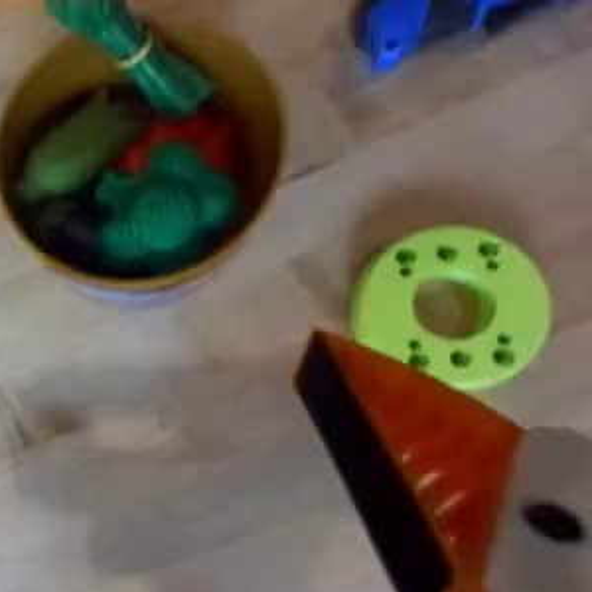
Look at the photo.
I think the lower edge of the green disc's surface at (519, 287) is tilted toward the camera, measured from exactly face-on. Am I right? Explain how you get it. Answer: Normal (right, down, forward): [0.17, -0.28, -0.95]
Result: Yes.
